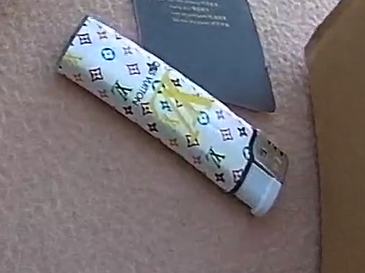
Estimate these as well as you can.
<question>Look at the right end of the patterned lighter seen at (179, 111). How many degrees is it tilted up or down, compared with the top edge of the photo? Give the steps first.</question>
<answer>Ends: right (279, 194); left (71, 38)
Result: 37° down</answer>
